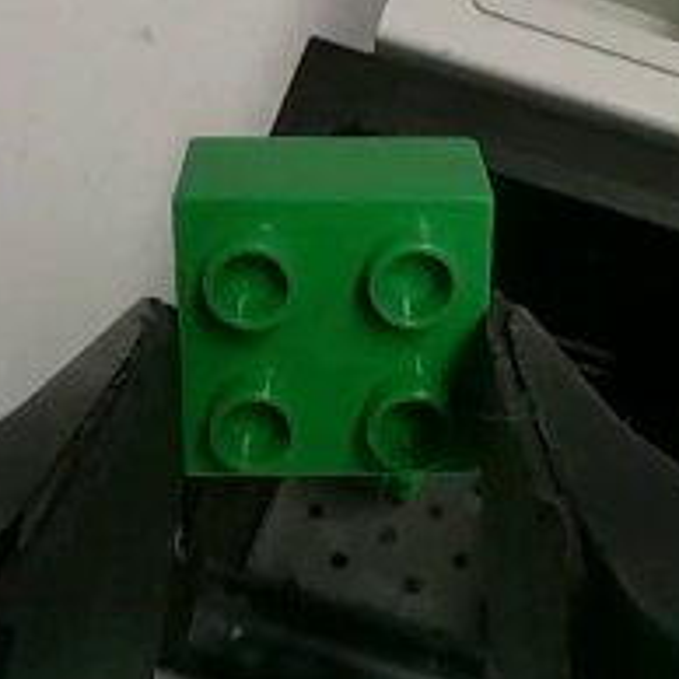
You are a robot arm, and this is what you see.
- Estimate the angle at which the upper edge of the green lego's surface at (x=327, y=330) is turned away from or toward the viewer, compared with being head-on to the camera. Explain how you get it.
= Normal (right, down, forward): x=-0.01, y=0.39, z=-0.92
Result: Toward by 22 deg
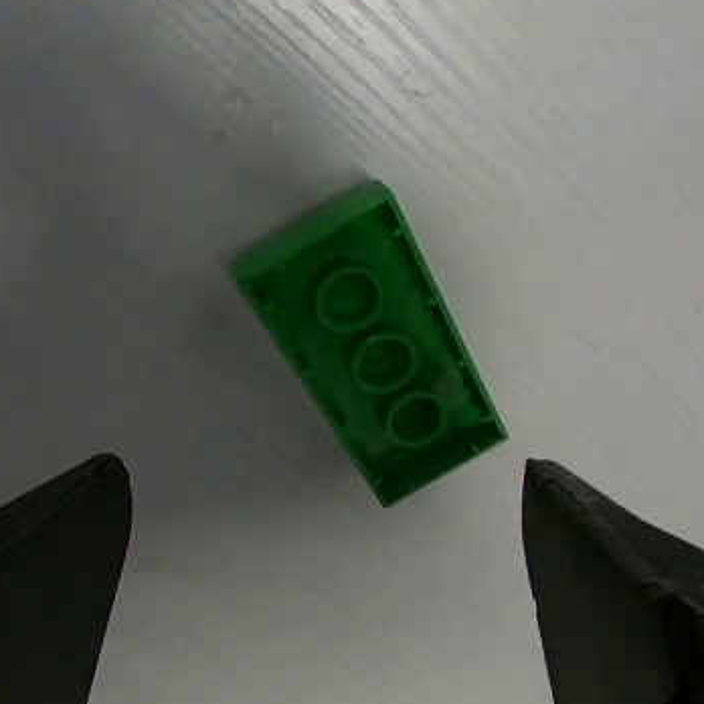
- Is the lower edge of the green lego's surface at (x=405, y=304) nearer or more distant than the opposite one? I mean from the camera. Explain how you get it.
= Normal (right, down, forward): x=0.16, y=0.50, z=-0.85
Result: More distant
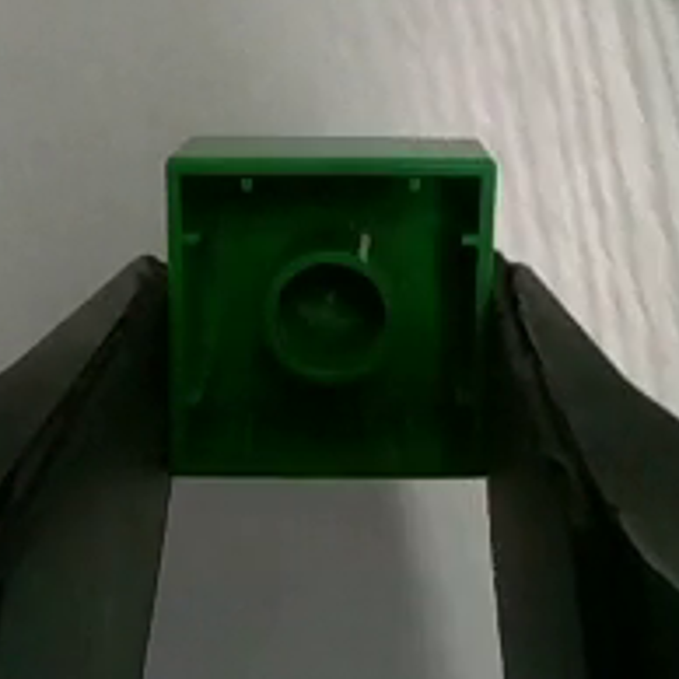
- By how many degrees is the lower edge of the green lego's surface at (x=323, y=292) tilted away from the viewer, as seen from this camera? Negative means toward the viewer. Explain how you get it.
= Normal (right, down, forward): x=0.05, y=0.13, z=-0.99
Result: 6
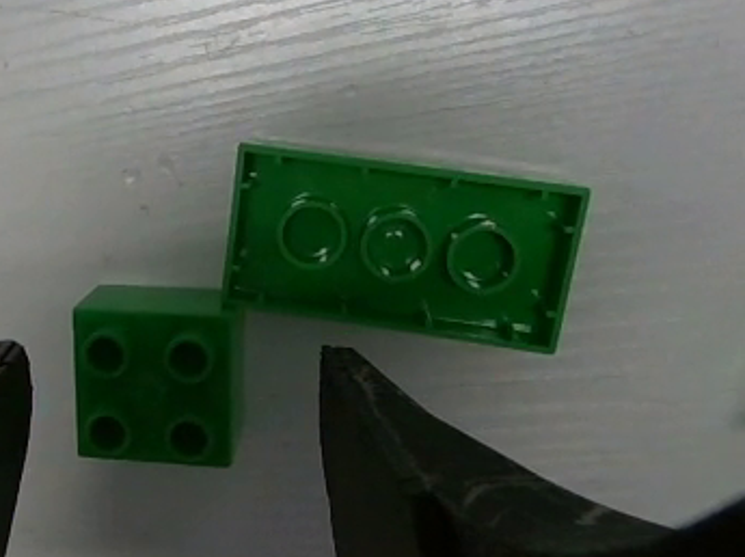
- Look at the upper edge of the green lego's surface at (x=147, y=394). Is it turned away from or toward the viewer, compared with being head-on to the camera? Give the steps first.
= Normal (right, down, forward): x=0.05, y=0.24, z=-0.97
Result: Toward
